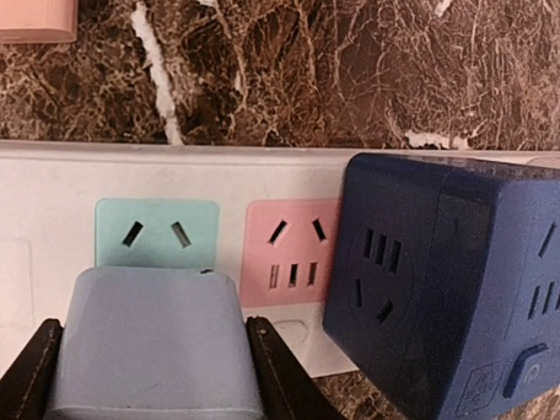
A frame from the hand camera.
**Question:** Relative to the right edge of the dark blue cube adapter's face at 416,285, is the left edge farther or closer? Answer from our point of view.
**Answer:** farther

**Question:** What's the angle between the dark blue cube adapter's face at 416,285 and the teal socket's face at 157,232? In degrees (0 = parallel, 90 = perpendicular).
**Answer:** 89°

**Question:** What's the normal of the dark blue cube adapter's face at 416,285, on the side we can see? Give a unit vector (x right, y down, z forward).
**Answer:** [-0.92, -0.01, -0.39]

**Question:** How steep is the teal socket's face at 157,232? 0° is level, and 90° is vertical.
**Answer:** 0°

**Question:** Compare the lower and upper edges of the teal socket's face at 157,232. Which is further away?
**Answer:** the lower edge

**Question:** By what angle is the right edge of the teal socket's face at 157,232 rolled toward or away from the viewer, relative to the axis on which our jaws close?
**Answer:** away from the viewer by 4°

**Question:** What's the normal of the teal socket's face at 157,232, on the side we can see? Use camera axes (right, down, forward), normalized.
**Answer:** [0.35, 0.24, -0.90]

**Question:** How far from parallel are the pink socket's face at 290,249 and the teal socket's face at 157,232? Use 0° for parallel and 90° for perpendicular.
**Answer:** 1°

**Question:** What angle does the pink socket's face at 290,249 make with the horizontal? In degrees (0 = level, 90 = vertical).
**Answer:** 1°

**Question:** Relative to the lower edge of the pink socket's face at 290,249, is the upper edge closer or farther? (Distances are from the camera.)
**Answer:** closer

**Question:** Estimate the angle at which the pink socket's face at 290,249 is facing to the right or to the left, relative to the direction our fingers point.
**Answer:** to the right by 5°

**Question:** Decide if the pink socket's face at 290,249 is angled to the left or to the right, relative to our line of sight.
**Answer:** to the right

